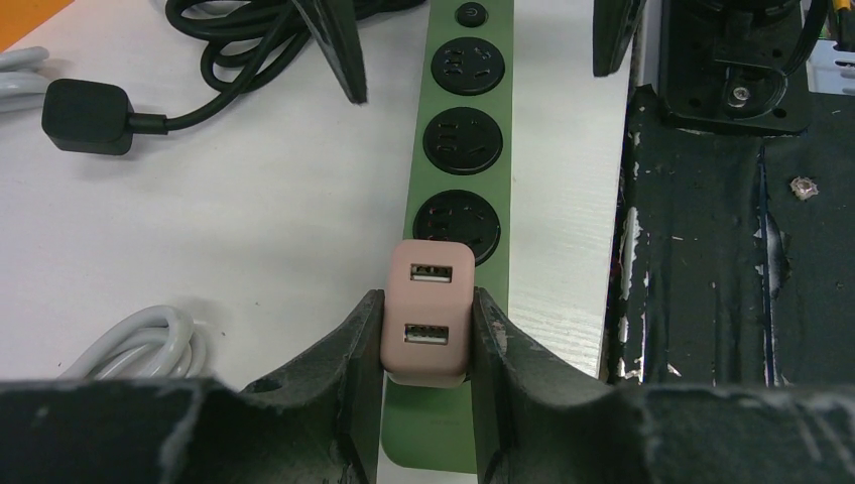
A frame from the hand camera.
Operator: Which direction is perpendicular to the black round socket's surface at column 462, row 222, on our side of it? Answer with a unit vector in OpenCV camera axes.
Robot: [-0.09, -0.40, -0.91]
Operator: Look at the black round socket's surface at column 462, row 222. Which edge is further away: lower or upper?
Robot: The upper edge.
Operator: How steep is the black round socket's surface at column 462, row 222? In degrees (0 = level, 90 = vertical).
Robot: 1°.
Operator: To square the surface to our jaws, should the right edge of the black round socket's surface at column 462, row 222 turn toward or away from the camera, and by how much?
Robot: Turn it away from the camera by 4°.
